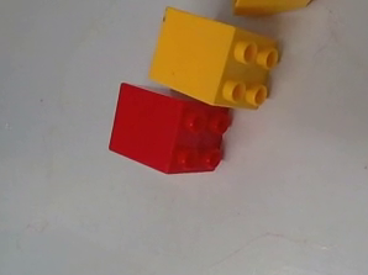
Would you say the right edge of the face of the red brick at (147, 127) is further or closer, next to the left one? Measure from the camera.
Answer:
Closer
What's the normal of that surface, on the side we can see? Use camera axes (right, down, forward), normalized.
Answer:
(-0.66, -0.02, -0.75)
